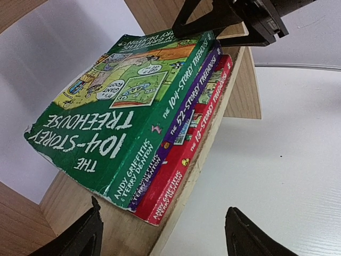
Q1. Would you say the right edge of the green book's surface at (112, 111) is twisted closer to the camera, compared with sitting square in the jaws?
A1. Yes

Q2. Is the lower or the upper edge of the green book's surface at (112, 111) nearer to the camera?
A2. Lower

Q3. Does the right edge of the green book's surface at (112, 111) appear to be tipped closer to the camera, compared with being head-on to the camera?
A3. Yes

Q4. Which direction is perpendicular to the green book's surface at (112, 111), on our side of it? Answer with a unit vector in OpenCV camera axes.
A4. x=-0.28, y=-0.63, z=-0.73

